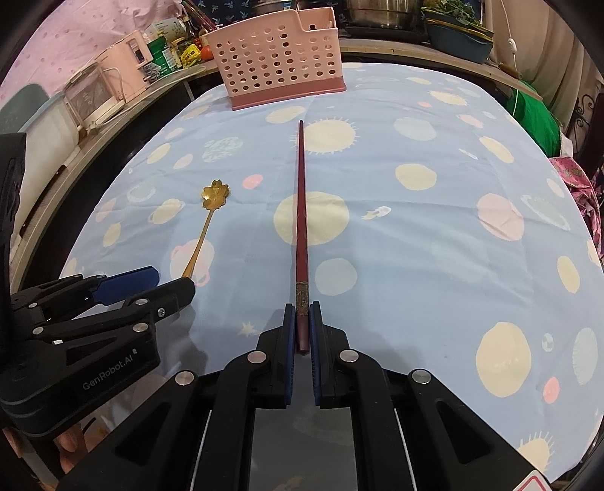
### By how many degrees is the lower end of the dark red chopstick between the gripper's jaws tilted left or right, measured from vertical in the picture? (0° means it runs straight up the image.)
0°

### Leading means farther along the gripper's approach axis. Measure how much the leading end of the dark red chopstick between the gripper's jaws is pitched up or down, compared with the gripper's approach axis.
42° up

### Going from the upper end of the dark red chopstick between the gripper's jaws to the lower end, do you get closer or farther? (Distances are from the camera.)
closer

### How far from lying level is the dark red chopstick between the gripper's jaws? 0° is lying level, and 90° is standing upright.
2°

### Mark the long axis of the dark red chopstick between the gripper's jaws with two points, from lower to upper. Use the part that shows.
(302, 353) and (301, 120)

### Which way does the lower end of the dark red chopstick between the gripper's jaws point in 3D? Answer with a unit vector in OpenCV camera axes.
x=0.01, y=0.82, z=-0.58

